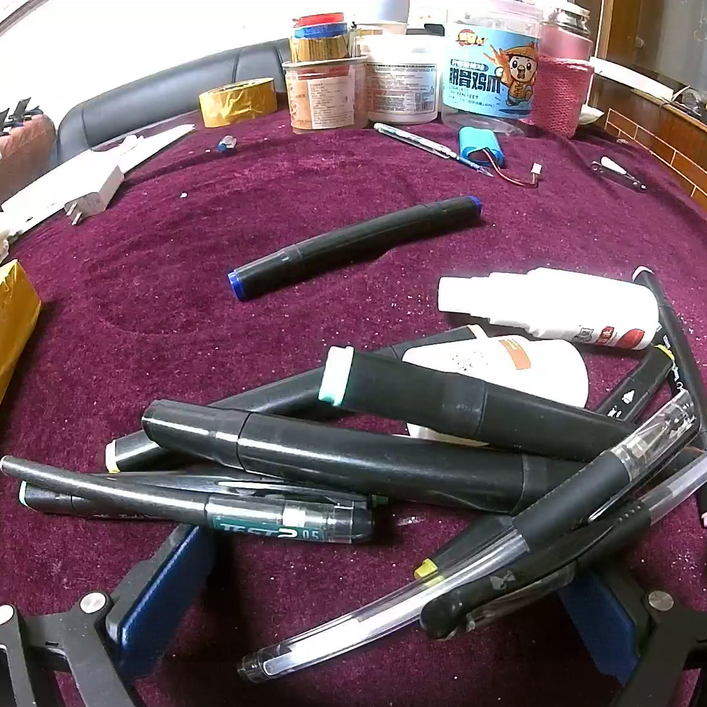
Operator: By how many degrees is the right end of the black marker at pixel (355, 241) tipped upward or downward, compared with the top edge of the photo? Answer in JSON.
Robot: {"direction": "up", "degrees": 19}
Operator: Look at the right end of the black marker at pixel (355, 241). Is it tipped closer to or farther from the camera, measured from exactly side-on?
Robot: Farther.
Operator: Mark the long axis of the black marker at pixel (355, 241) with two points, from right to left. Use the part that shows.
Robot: (481, 205) and (232, 290)
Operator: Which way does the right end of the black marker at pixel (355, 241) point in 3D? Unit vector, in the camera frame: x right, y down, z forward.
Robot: x=0.88, y=-0.40, z=0.23
